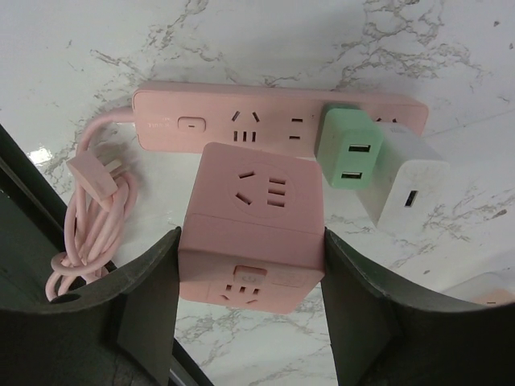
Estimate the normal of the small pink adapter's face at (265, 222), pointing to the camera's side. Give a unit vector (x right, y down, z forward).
(0.18, -0.51, -0.84)

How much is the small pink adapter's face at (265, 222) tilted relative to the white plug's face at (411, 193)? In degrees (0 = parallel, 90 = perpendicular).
66 degrees.

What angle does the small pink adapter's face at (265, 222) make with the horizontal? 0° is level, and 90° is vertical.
65 degrees.

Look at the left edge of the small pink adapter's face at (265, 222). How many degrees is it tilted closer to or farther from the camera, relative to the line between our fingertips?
10 degrees closer to the camera.

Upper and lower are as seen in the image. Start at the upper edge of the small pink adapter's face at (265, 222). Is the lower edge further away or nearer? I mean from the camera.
Nearer.

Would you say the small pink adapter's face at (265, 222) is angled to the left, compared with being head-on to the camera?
Nope.

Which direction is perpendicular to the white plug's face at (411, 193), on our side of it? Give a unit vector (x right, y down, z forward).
(0.10, 0.58, -0.81)

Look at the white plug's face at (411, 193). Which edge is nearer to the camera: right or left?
The left edge.

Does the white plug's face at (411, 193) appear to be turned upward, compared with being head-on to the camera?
Nope.

